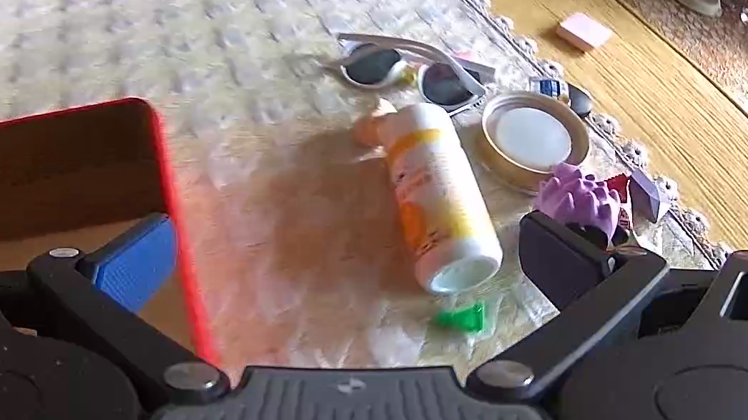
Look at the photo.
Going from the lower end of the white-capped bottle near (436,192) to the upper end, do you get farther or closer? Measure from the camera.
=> Farther
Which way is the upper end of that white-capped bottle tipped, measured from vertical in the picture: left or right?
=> Left
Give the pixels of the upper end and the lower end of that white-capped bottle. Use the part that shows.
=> (406,92) and (465,290)
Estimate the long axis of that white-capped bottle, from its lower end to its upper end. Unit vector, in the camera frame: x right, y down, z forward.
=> [-0.17, -0.82, 0.54]
